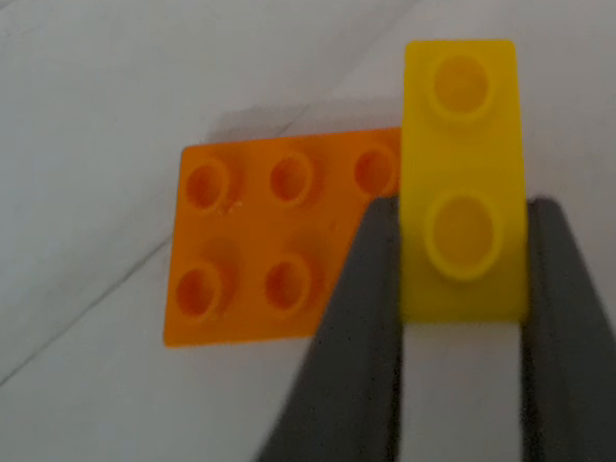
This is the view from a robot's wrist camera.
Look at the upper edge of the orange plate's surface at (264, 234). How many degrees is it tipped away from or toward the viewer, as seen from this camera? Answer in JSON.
{"direction": "none", "degrees": 0}
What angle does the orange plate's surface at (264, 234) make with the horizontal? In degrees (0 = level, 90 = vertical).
4°
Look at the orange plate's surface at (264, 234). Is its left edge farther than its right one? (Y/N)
Y
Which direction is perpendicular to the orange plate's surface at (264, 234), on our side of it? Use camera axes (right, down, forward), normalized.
(-0.23, 0.00, -0.97)
